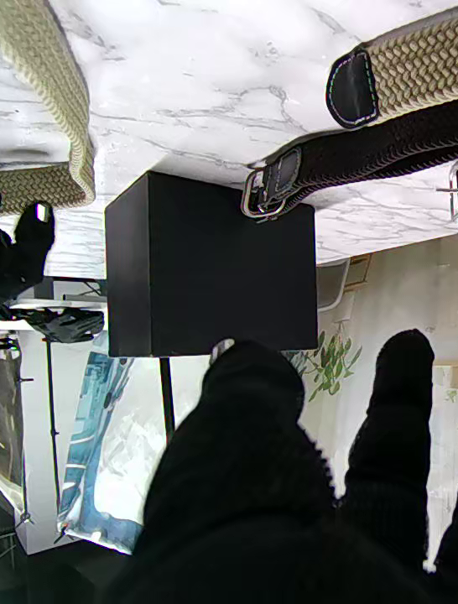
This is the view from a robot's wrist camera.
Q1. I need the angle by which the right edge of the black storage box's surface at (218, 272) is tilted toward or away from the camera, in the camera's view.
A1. 21 degrees away from the camera.

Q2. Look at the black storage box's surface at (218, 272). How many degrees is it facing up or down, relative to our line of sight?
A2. 5 degrees up.

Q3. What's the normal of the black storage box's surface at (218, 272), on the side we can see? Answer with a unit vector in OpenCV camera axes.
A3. [0.38, -0.04, -0.93]

